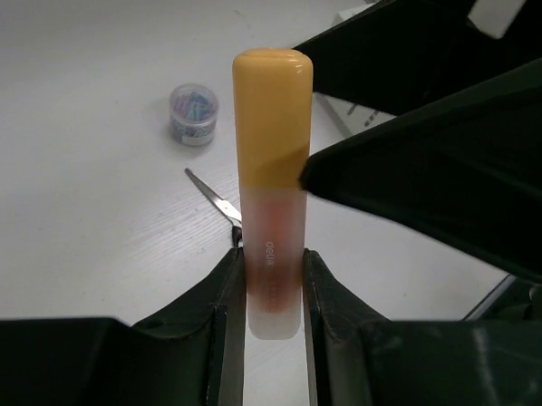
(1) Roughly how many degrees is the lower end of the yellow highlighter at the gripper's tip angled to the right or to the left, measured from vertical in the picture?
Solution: 0 degrees.
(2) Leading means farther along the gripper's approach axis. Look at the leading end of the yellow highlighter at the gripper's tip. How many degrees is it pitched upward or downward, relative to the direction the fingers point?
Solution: Up by 70 degrees.
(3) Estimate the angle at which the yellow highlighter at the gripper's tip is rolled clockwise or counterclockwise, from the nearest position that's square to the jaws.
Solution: CW by 2 degrees.
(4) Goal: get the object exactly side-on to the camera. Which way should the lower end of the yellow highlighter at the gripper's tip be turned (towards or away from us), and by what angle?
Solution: Turn it towards us by 33 degrees.
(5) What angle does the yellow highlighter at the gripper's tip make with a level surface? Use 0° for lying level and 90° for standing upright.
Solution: 50 degrees.
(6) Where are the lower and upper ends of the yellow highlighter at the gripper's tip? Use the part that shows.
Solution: column 273, row 338 and column 270, row 48
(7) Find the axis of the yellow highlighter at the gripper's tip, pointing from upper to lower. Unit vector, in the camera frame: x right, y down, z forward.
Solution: [0.01, 0.88, 0.48]
